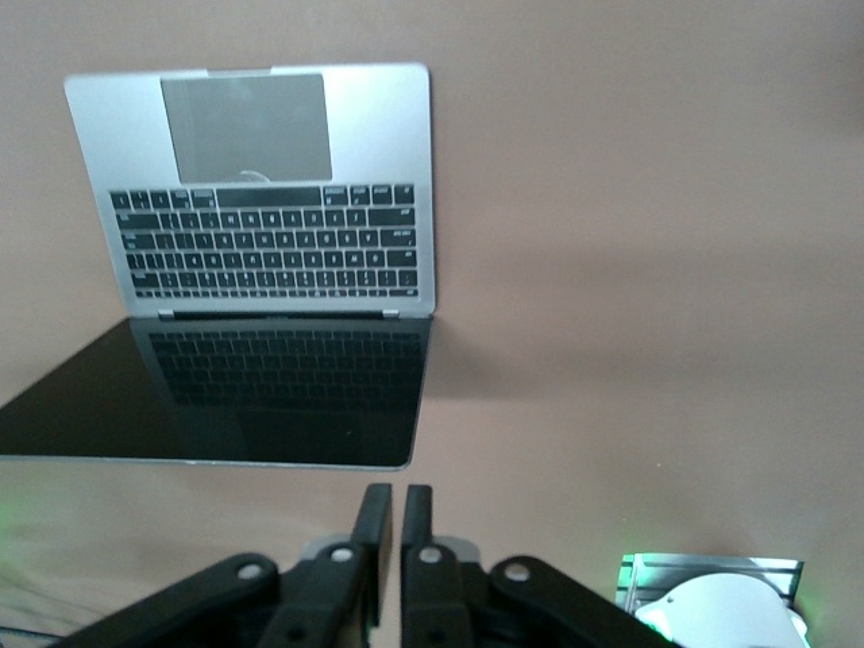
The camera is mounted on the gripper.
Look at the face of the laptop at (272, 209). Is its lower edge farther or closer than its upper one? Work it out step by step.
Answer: Normal (right, down, forward): x=-0.08, y=0.37, z=-0.92
Result: Farther.
